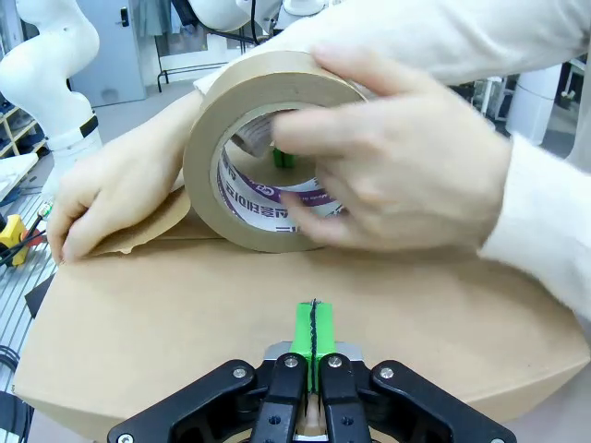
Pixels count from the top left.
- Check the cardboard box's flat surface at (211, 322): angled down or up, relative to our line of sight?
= up
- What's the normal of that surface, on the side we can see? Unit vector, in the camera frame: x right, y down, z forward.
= x=-0.02, y=-0.77, z=-0.64
